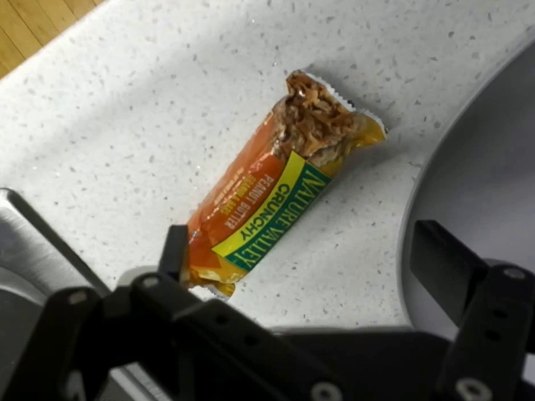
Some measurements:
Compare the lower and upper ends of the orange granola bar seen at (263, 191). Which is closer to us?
Upper.

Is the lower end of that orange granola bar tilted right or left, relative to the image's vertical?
Left.

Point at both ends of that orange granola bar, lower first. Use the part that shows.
(189, 288) and (340, 90)

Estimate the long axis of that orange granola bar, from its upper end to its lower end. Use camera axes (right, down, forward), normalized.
[-0.58, 0.75, 0.31]

